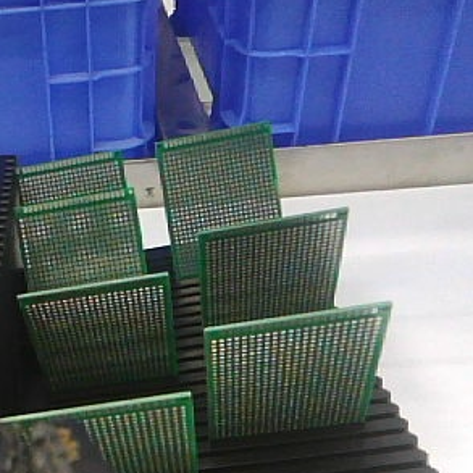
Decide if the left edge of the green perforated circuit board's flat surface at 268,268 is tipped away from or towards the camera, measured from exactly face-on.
Towards.
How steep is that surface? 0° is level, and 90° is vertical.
70 deg.
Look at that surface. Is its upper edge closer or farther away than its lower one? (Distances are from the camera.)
Closer.
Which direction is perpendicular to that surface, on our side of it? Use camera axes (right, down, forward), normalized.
[0.29, 0.72, -0.64]
